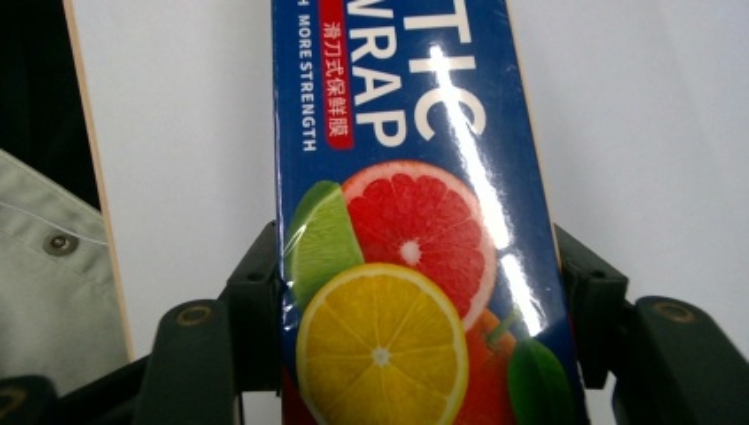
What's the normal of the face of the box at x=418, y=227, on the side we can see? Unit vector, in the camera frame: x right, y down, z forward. (0.03, -0.25, -0.97)
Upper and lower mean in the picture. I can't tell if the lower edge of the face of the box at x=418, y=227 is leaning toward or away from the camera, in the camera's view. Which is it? toward the camera
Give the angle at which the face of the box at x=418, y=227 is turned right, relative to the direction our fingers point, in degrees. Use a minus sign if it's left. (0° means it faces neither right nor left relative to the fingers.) 1
